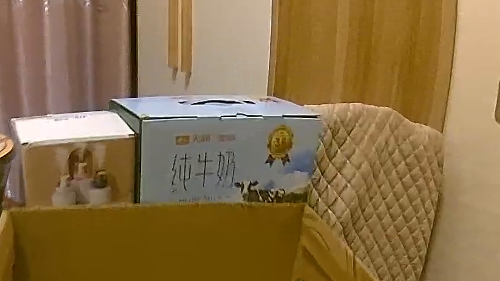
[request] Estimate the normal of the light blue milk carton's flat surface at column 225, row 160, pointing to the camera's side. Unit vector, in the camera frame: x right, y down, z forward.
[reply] x=0.54, y=0.27, z=-0.79
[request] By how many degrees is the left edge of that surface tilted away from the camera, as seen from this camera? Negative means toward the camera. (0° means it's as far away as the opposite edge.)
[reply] -32
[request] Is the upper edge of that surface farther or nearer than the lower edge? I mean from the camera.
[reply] nearer
